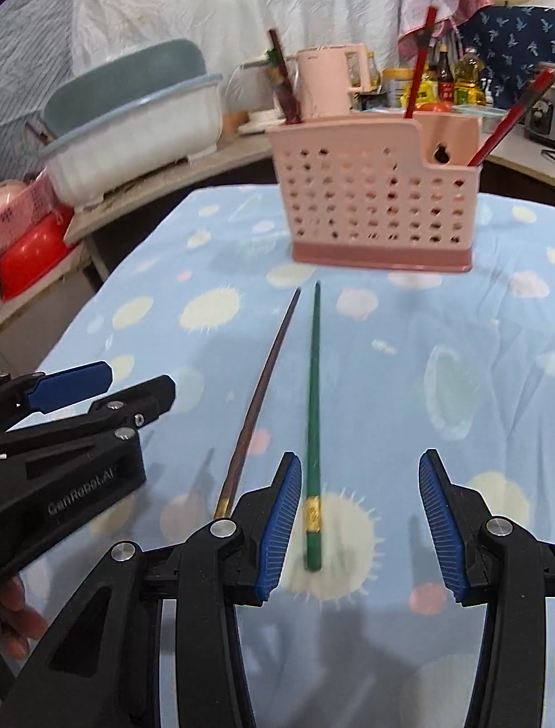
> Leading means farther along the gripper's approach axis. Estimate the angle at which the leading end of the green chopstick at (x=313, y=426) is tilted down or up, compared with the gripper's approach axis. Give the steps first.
Ends: upper (x=318, y=281); lower (x=314, y=571)
Axis, lower to upper (right, down, forward): x=0.09, y=-0.73, z=0.68
Fingers: x=0.23, y=-0.22, z=0.95
Result: 34 deg up.
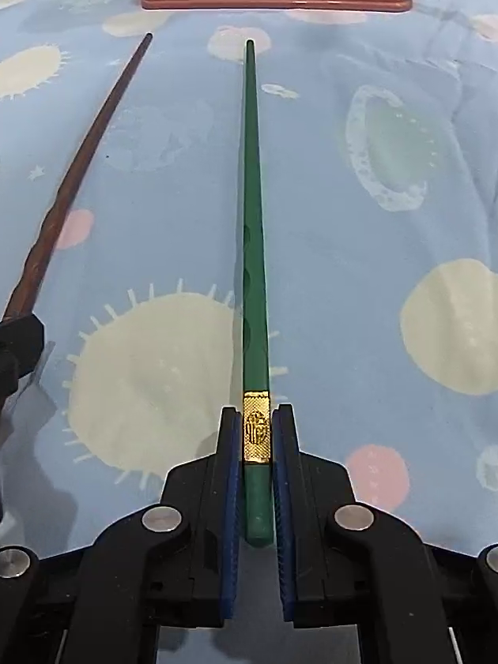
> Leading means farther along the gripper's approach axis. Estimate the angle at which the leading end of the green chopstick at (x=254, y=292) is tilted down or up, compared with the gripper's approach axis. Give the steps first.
Ends: upper (x=249, y=39); lower (x=259, y=546)
Axis, lower to upper (right, down, forward): x=-0.01, y=-0.85, z=0.52
Fingers: x=0.02, y=-0.31, z=0.95
Result: 40 deg up.
